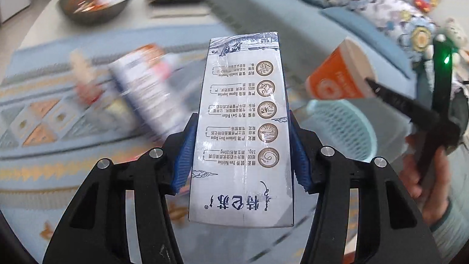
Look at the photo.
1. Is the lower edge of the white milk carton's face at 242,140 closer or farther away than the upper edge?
closer
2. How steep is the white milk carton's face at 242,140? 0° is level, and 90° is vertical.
29 degrees
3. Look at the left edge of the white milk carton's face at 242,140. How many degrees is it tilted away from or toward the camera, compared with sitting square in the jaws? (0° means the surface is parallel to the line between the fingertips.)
away from the camera by 8 degrees
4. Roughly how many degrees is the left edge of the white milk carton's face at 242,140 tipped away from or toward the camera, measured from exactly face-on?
away from the camera by 8 degrees
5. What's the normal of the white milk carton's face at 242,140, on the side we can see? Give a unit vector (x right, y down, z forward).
x=-0.17, y=-0.33, z=-0.93
